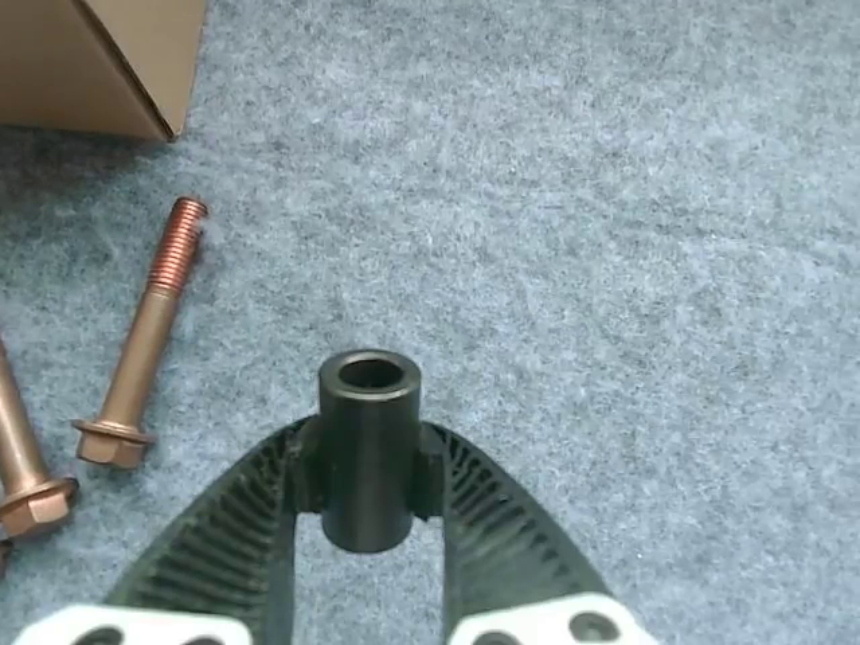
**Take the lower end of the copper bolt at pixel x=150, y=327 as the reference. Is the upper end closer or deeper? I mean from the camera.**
Deeper.

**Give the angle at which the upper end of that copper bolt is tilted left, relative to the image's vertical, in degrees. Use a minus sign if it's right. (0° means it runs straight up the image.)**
-18

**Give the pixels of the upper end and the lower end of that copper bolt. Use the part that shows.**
x=192, y=199 and x=106, y=465

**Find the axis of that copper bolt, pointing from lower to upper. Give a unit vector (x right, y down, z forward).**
[0.17, -0.94, 0.28]

